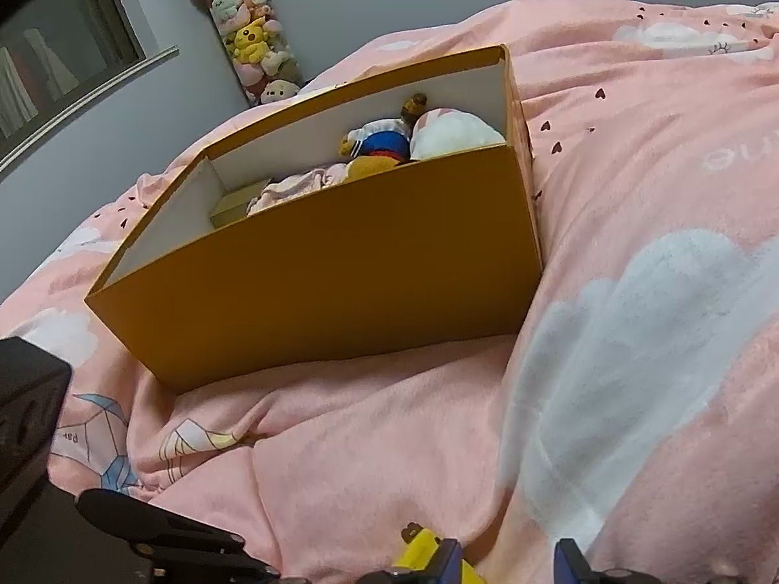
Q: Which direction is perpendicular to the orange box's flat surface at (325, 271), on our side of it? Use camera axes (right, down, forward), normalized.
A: [-0.13, 0.68, -0.72]
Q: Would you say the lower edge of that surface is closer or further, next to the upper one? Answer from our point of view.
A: further
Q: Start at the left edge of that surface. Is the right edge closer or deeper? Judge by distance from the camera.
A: closer
